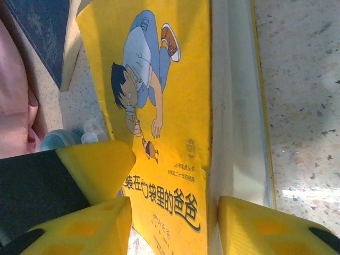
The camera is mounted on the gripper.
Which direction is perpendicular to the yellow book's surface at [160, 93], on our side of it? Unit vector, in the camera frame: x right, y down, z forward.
(-0.79, 0.18, -0.58)
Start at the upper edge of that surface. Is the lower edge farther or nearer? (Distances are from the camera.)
farther
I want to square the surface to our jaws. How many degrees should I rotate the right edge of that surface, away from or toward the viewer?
turn it away from the viewer by 52 degrees
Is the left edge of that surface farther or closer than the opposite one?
farther
